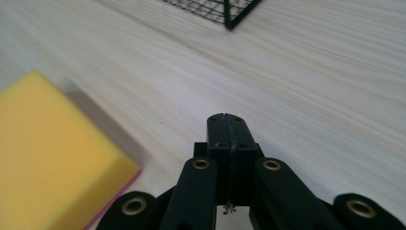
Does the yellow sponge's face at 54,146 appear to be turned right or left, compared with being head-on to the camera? Left.
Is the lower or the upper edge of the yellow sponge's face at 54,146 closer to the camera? The lower edge.
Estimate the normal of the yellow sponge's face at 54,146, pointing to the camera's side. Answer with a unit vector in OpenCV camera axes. (-0.10, -0.48, -0.87)
